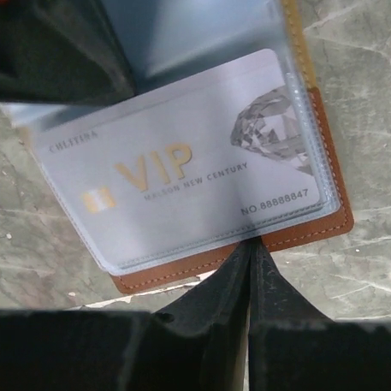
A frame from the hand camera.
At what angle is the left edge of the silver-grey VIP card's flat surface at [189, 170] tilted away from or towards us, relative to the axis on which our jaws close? 0 degrees.
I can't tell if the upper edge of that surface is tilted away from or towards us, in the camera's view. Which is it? Towards.
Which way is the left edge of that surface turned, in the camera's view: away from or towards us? Away.
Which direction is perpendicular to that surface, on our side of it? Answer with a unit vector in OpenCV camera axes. (-0.18, 0.39, -0.90)
